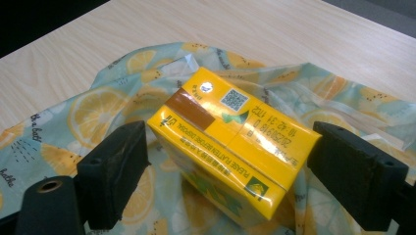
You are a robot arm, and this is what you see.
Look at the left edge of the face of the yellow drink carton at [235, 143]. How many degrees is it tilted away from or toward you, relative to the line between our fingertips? 5 degrees away.
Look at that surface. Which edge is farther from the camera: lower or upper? Upper.
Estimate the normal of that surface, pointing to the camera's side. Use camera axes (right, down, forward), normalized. (-0.07, -0.47, -0.88)
